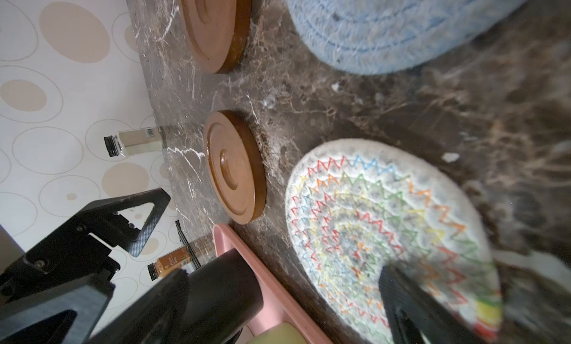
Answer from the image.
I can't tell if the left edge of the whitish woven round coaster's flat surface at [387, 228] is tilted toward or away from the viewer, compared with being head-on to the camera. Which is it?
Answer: Away from the viewer.
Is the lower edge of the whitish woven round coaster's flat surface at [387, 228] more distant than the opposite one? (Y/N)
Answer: Y
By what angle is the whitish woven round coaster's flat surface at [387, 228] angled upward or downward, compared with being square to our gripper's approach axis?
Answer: Upward by 3 degrees.
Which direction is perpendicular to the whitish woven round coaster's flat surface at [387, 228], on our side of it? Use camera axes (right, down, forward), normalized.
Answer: [-0.71, 0.30, -0.64]
